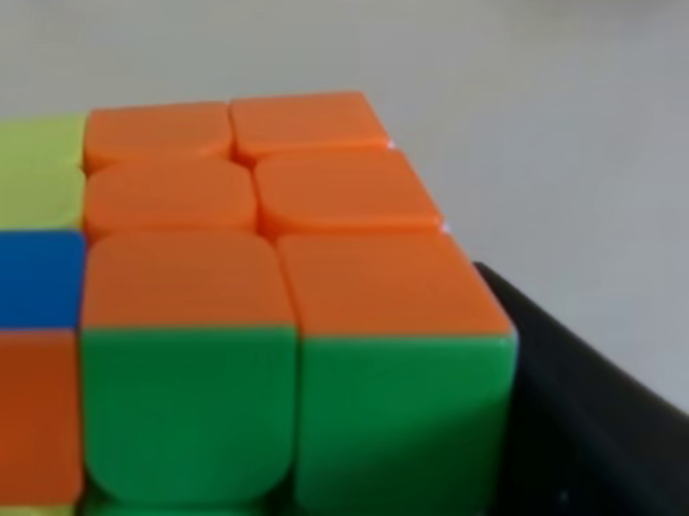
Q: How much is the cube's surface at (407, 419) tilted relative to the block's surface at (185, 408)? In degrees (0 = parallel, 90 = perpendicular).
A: 1°
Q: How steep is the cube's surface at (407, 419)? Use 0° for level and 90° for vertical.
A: 14°
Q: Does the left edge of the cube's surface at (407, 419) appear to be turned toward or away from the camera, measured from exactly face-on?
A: toward the camera
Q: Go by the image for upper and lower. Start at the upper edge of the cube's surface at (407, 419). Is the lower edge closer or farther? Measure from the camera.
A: farther
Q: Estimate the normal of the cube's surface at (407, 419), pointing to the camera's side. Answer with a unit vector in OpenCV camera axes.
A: (0.15, 0.47, -0.87)
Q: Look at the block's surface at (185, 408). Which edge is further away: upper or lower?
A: the lower edge
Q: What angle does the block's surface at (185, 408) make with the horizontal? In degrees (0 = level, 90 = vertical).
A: 13°
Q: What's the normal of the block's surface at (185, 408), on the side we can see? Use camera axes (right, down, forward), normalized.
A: (0.16, 0.46, -0.87)
